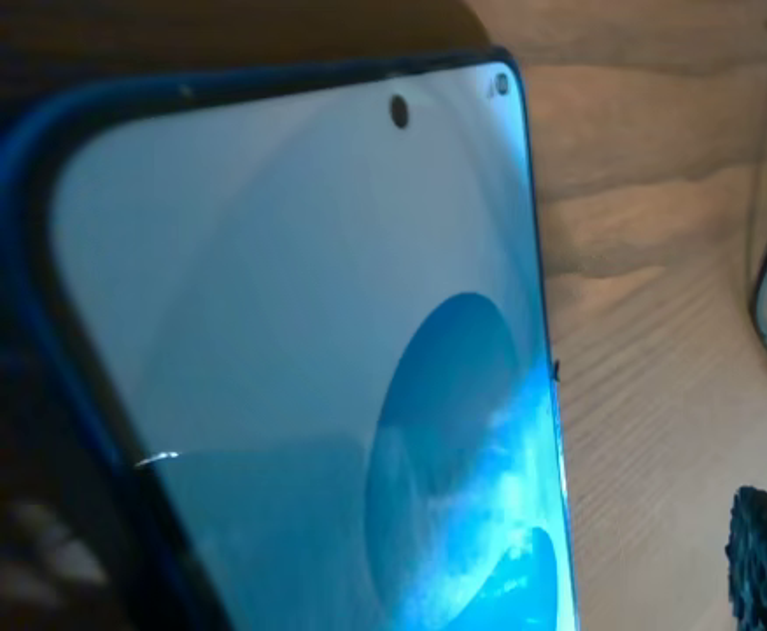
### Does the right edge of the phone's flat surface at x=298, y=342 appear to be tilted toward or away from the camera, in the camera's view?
away from the camera

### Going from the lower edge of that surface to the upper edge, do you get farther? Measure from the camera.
no

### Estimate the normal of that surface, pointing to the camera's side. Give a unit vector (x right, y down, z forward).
(0.59, 0.14, -0.79)

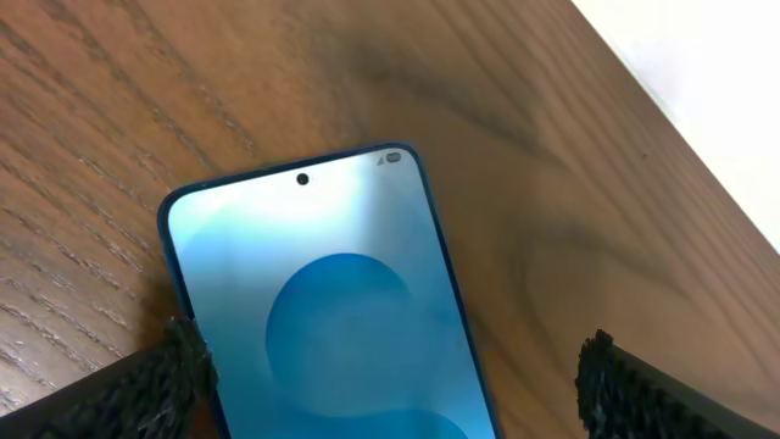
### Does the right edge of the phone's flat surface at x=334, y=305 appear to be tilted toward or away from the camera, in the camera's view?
away from the camera

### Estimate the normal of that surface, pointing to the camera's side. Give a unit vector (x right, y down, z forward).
(0.35, -0.08, -0.93)

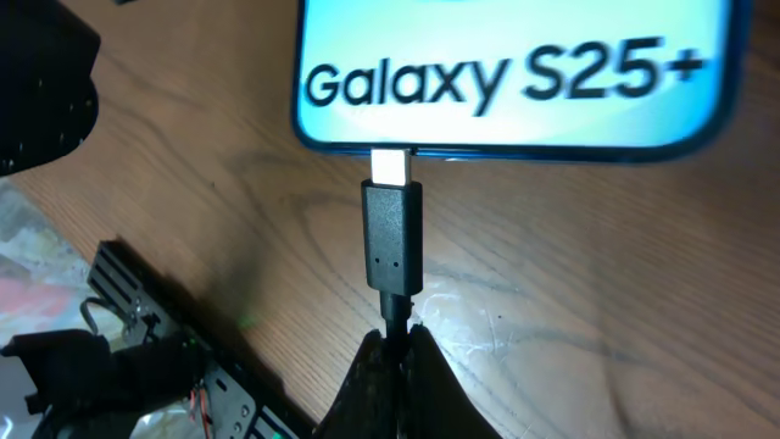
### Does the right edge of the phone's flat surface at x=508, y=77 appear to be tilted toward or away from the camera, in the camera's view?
toward the camera

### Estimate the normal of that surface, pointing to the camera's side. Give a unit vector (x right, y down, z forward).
(-0.41, 0.04, -0.91)

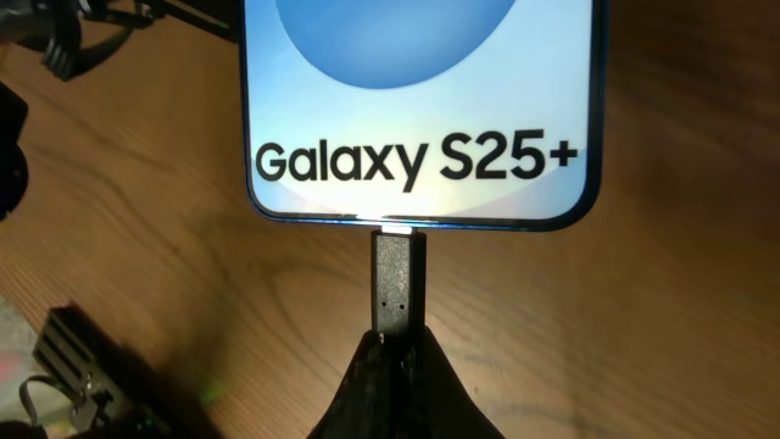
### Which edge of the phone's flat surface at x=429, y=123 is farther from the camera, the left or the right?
the left edge

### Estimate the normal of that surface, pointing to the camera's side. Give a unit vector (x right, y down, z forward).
(-0.29, 0.13, -0.95)

